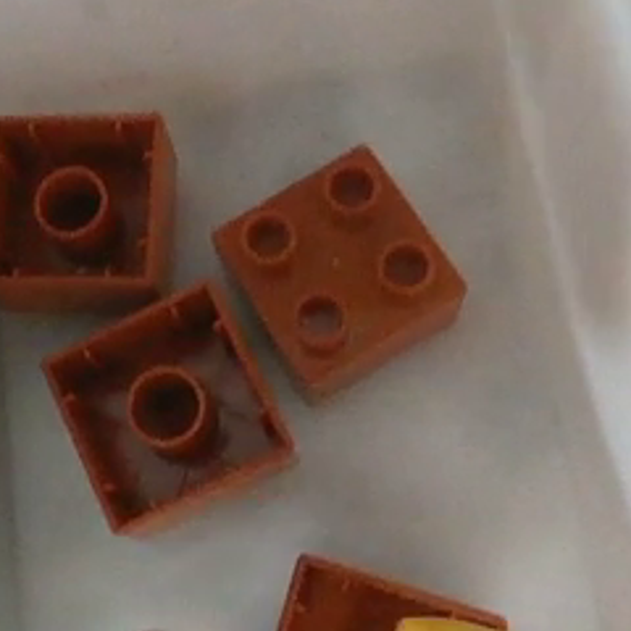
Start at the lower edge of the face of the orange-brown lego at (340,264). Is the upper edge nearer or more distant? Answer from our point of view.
more distant
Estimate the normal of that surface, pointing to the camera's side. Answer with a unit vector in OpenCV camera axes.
[-0.03, -0.27, -0.96]
